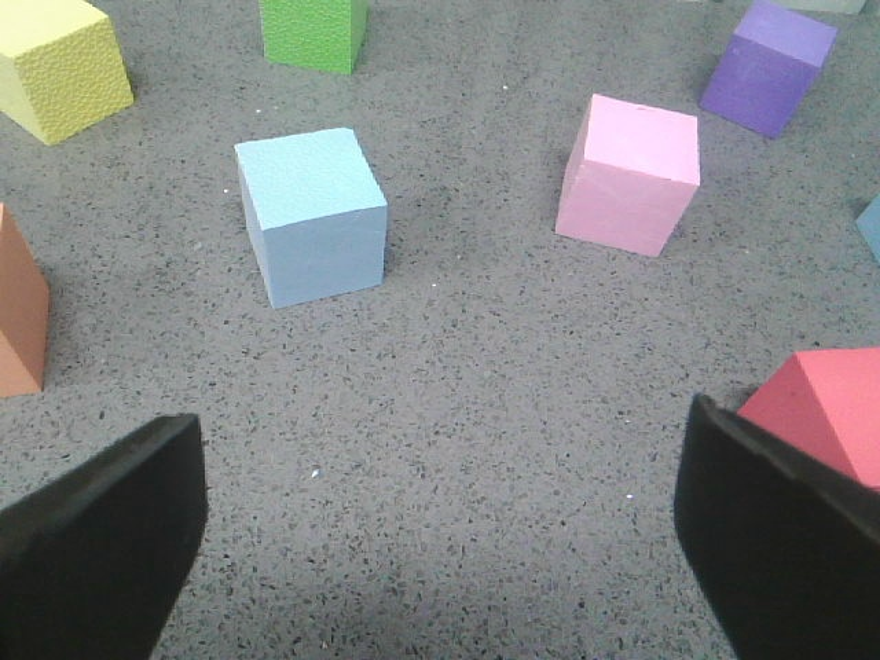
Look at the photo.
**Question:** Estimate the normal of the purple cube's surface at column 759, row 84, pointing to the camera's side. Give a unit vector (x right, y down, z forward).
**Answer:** [-0.52, 0.67, -0.52]

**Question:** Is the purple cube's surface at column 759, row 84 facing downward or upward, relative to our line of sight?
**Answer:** down

